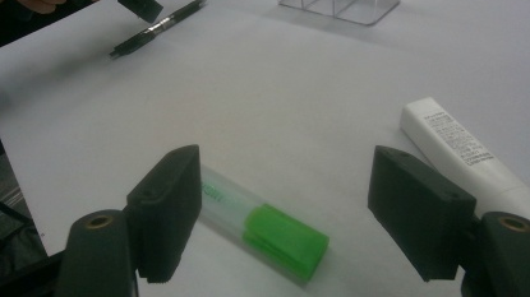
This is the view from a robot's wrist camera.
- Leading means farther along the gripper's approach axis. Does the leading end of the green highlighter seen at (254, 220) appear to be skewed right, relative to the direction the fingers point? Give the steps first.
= Ends: left (193, 179); right (318, 264)
Axis, right to left (right, down, forward): (-0.76, -0.36, 0.54)
Fingers: (-0.02, -0.32, 0.95)
Result: No.
